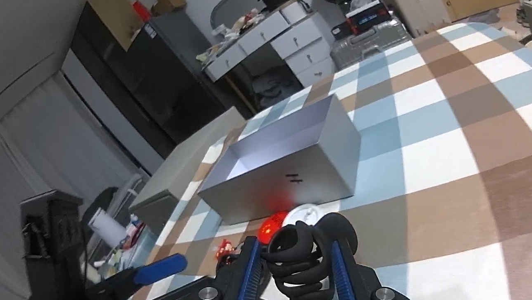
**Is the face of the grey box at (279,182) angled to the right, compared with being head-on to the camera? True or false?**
False.

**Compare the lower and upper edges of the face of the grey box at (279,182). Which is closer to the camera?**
Upper.

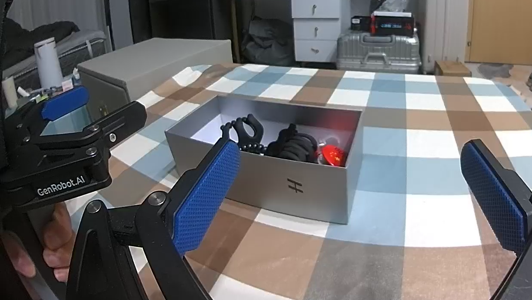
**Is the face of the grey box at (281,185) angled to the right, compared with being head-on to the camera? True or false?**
False.

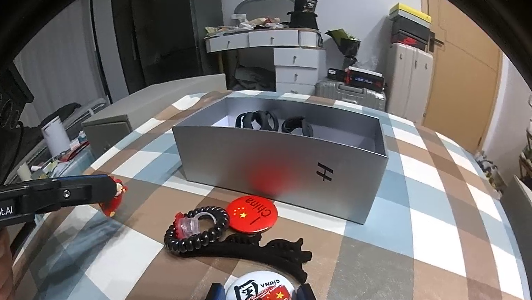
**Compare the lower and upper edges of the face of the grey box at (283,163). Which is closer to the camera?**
Upper.

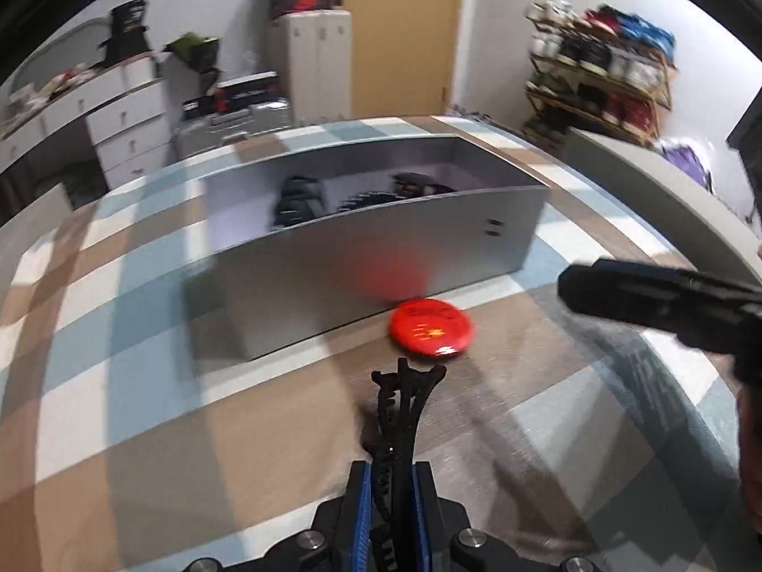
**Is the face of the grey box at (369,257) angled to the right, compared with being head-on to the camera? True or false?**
True.

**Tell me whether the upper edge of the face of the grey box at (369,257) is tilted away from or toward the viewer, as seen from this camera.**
Toward.

